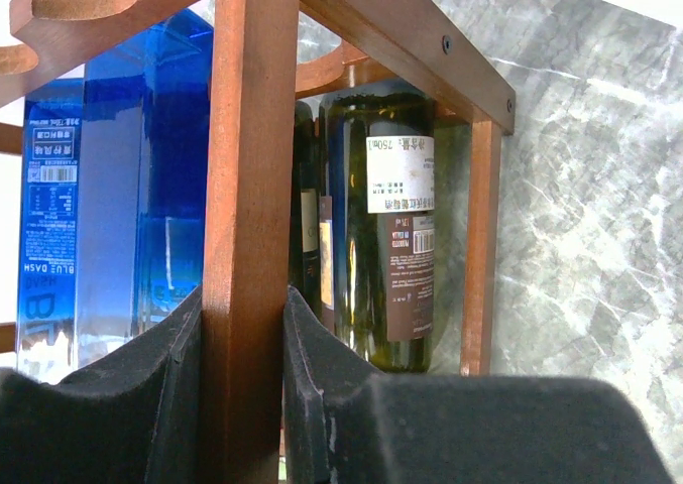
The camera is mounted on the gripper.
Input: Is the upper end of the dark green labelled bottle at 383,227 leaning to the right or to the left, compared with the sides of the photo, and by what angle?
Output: Left by 3°
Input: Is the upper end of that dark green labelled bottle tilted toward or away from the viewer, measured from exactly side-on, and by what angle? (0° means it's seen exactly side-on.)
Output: Toward by 3°
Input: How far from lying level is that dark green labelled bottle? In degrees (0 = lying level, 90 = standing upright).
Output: 7°
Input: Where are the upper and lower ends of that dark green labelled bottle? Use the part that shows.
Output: 376,81 and 390,372
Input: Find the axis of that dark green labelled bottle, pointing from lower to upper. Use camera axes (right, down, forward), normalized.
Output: x=-0.05, y=-1.00, z=-0.08
